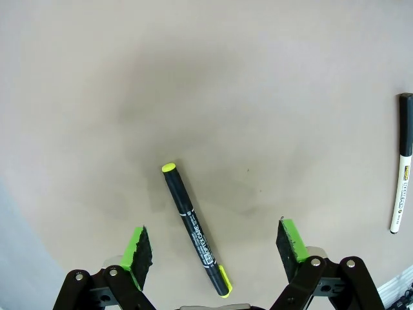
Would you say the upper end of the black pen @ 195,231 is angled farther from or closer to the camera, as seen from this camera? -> closer
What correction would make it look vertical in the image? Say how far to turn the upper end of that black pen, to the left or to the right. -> turn it 24 degrees right
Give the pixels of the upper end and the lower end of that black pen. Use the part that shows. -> 166,164 and 226,297
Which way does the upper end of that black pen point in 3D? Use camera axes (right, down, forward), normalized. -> (-0.31, -0.90, -0.31)
